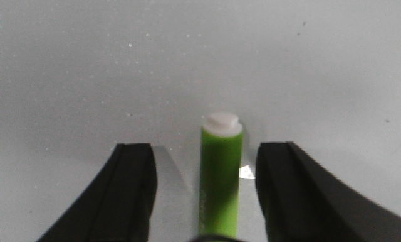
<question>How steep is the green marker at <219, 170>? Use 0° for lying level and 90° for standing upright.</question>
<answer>1°</answer>
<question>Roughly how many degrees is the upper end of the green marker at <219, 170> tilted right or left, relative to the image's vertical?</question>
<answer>0°</answer>
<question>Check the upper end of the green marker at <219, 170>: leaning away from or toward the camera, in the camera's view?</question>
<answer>toward</answer>
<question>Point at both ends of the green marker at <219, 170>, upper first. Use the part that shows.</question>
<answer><219, 112> and <219, 236></answer>
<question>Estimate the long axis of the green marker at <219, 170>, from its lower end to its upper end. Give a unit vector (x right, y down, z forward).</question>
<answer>(-0.01, -0.95, -0.30)</answer>
